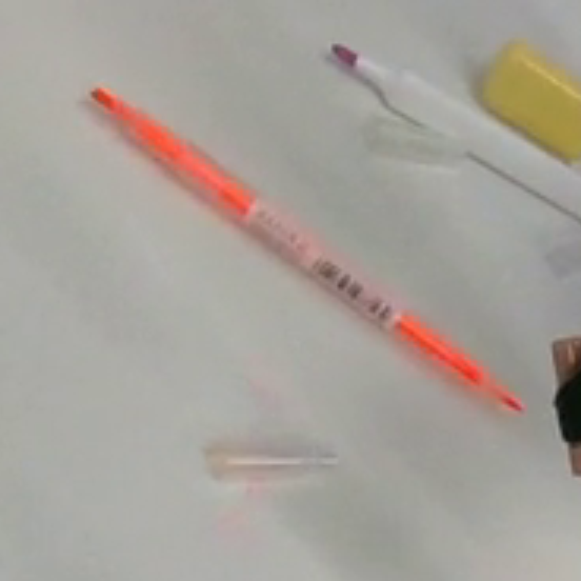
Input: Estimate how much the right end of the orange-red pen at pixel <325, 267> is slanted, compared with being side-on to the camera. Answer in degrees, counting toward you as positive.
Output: 0
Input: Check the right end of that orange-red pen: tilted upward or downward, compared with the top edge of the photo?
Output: Down
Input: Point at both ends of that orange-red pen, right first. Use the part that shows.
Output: <520, 411> and <92, 94>
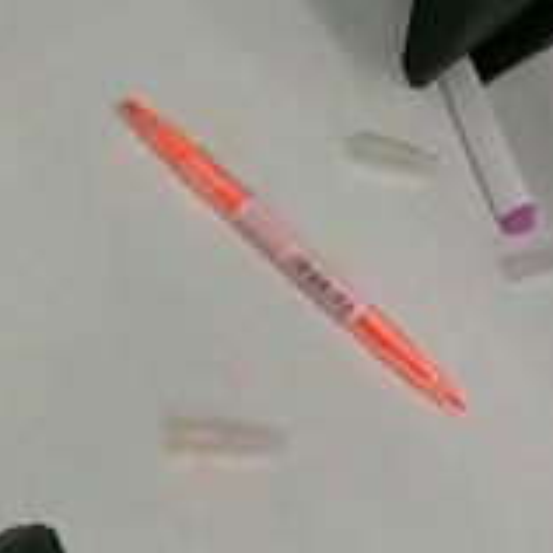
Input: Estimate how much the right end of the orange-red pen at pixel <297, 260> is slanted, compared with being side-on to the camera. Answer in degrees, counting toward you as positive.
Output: -3
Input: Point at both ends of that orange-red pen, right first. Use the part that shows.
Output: <460, 410> and <125, 101>
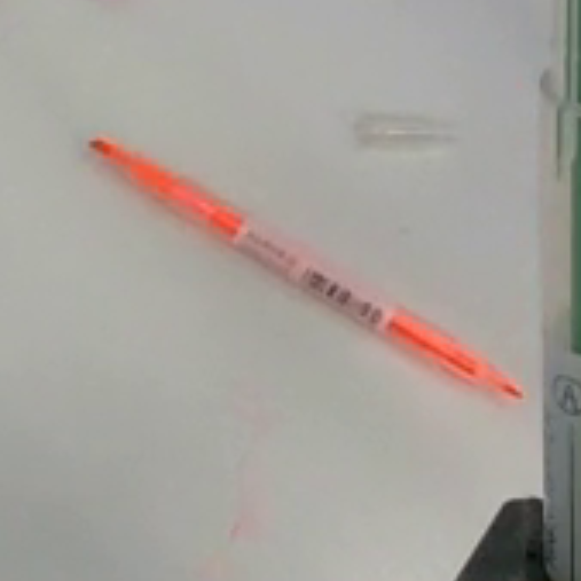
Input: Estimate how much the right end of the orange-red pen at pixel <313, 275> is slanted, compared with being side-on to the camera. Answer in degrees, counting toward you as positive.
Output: -1
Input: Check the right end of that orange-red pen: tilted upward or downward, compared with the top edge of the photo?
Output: Down
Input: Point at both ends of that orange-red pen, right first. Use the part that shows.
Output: <519, 398> and <91, 141>
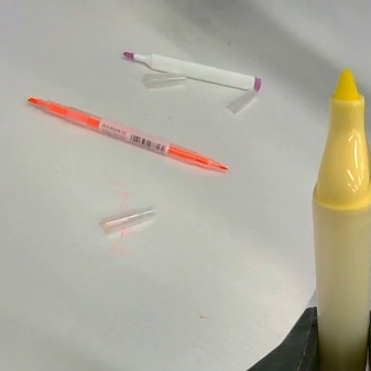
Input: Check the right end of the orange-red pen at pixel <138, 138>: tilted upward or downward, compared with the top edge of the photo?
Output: Down
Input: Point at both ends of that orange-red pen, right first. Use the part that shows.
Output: <226, 170> and <28, 99>
